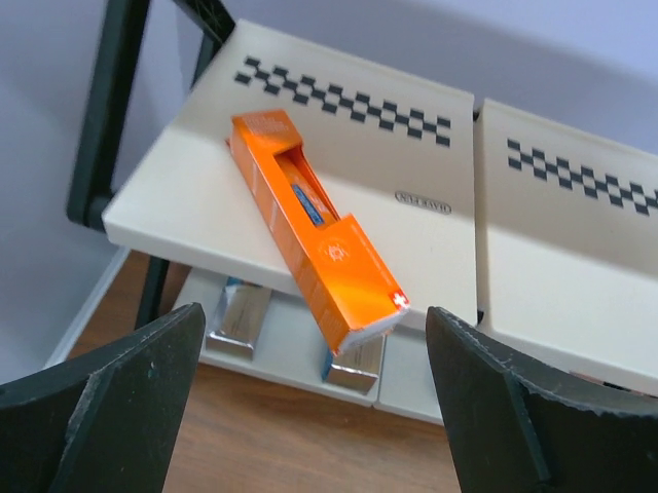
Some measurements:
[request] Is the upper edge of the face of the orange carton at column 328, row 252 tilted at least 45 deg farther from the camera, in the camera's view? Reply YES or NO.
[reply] NO
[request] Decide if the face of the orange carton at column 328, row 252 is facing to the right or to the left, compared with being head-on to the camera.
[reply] to the right
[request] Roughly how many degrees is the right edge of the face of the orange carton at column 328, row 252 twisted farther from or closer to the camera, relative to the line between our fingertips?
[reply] 10 deg farther from the camera
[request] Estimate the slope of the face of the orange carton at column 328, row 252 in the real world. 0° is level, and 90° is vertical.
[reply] 2 deg
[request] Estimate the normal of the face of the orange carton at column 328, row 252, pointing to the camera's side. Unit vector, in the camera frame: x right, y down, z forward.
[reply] [0.18, -0.53, -0.83]
